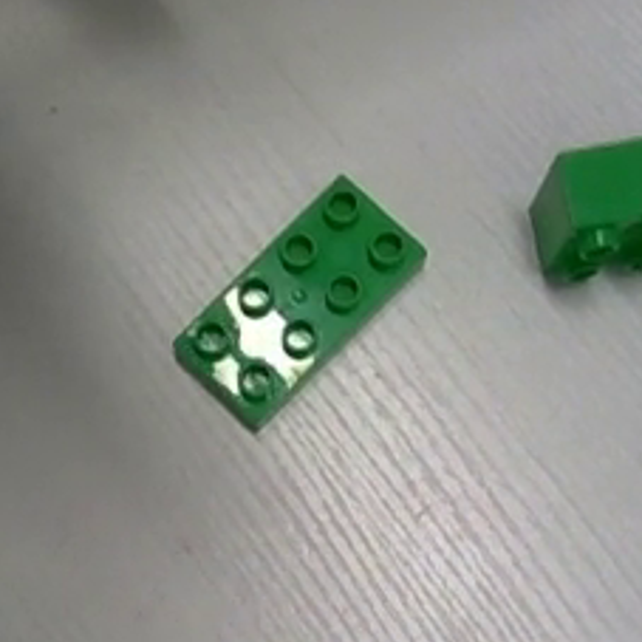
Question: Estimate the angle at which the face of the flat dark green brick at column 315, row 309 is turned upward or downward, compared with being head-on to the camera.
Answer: 19° upward

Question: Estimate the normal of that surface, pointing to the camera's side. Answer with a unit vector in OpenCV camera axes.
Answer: (-0.02, -0.32, -0.95)

